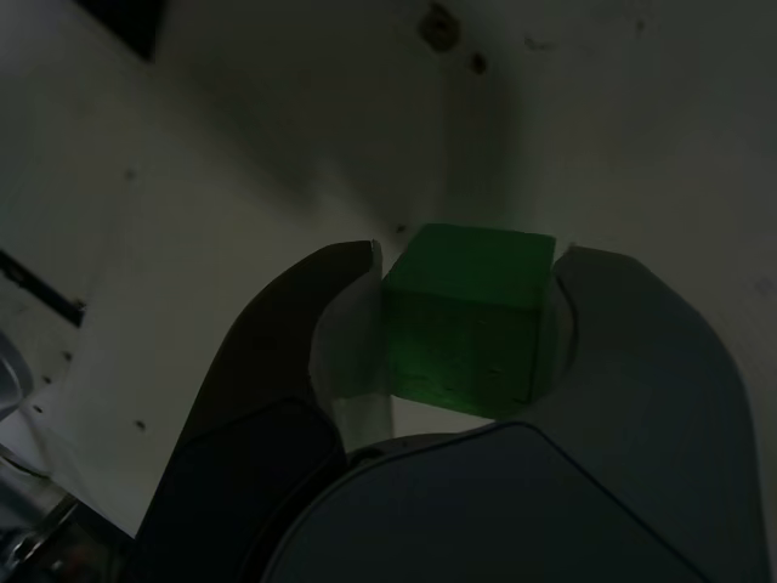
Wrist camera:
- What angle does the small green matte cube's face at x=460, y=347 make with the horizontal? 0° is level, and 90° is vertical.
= 8 degrees
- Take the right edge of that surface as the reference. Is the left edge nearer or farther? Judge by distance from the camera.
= farther
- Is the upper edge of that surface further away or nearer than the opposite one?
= nearer
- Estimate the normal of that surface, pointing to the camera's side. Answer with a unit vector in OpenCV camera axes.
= [-0.32, 0.42, -0.85]
